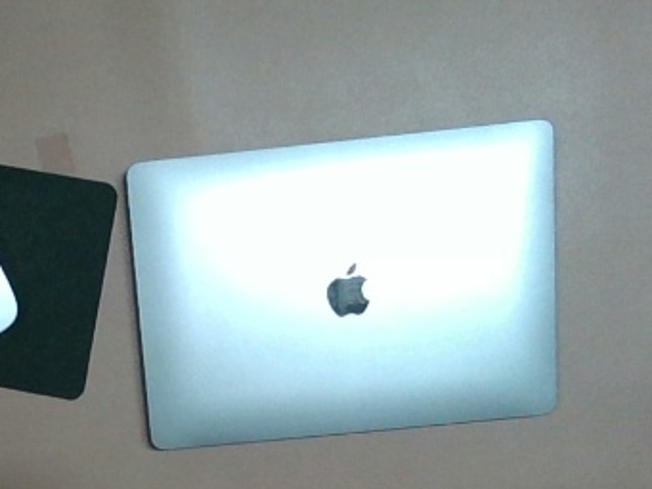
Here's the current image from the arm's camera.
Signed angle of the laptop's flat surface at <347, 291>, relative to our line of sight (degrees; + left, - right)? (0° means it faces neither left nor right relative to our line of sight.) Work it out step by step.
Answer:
Normal (right, down, forward): (0.25, -0.09, -0.96)
Result: -16
